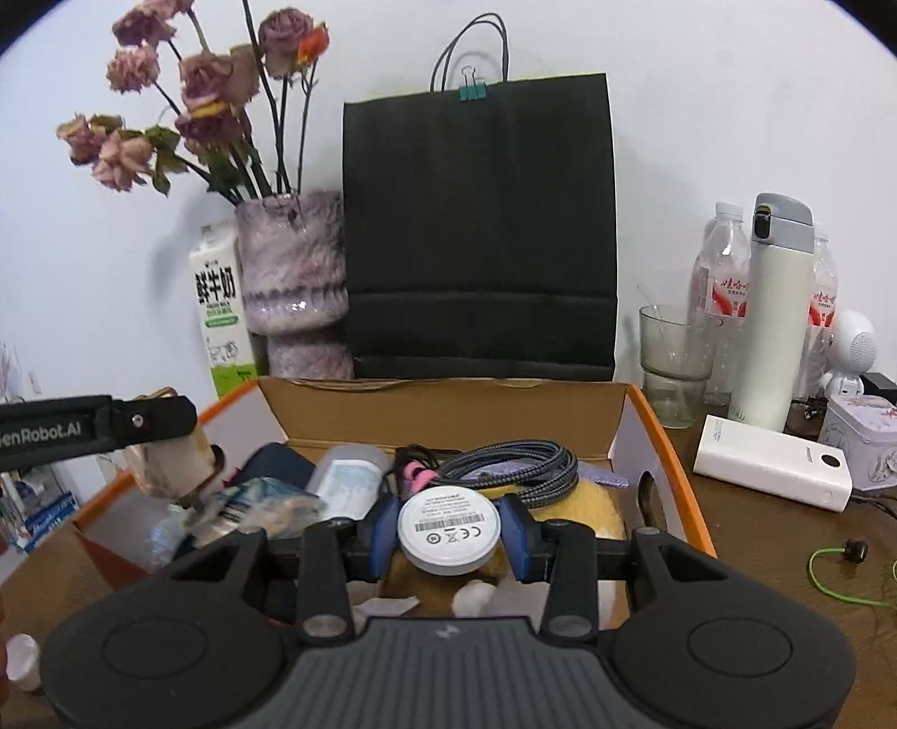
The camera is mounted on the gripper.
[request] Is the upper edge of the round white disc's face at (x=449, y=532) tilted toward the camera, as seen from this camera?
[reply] No.
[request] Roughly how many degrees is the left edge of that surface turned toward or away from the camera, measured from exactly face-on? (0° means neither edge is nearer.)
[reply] Toward by 1°.
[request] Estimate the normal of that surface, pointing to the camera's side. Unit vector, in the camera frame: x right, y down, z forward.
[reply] [0.01, -0.83, -0.55]
